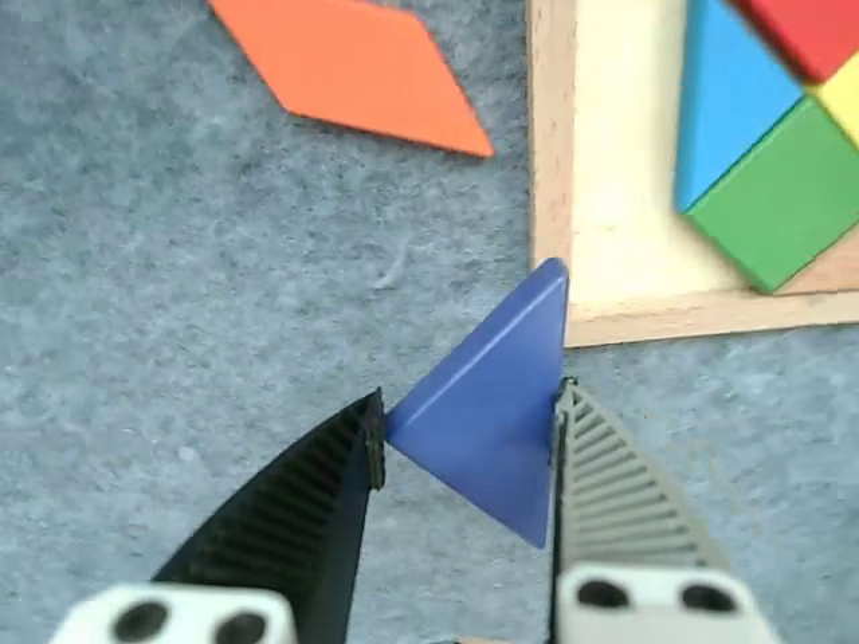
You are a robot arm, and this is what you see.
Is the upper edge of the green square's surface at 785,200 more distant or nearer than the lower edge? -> Nearer
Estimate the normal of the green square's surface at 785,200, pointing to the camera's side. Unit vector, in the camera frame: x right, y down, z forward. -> [-0.01, 0.49, -0.87]
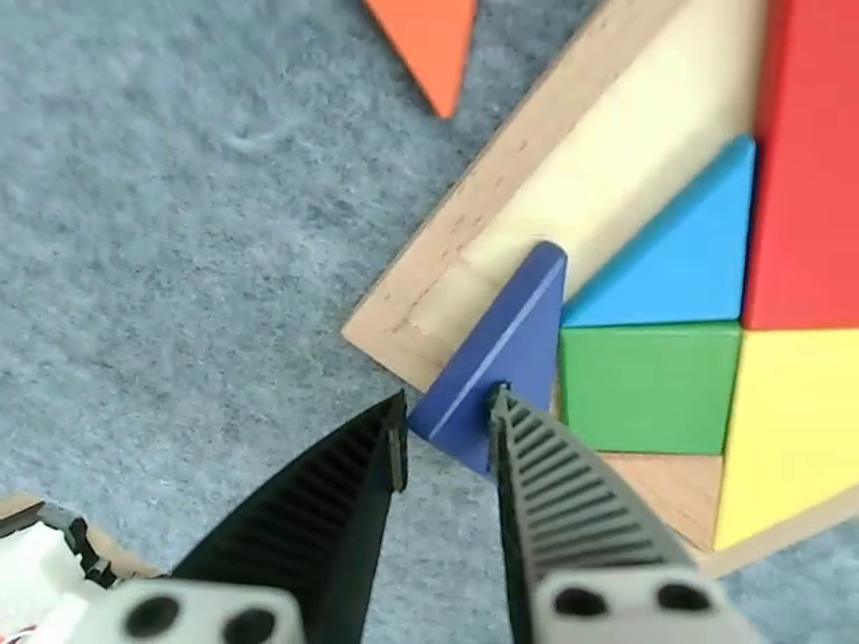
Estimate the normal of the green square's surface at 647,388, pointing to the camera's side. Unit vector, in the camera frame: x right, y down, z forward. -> [-0.18, 0.52, -0.83]
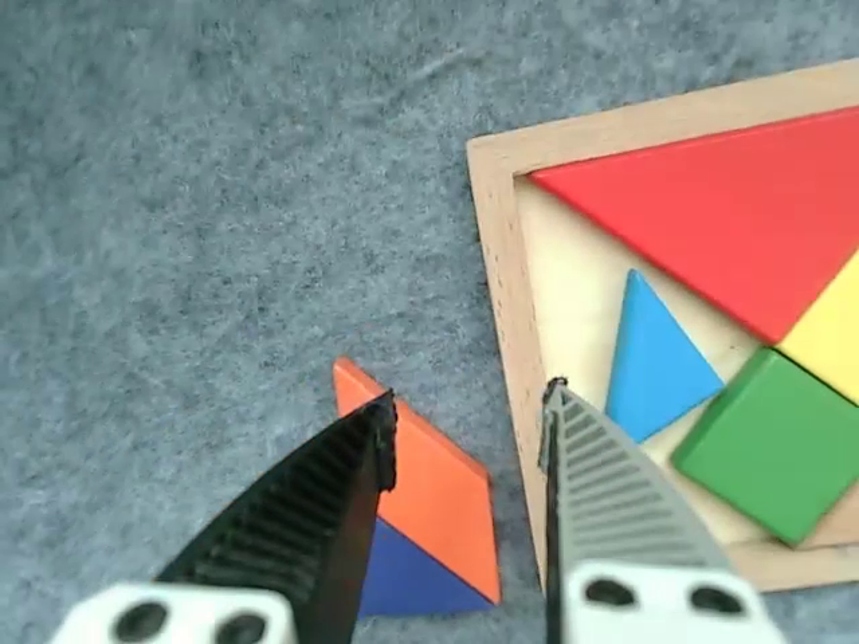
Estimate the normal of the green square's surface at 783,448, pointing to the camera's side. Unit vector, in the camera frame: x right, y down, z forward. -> [-0.12, 0.17, -0.98]
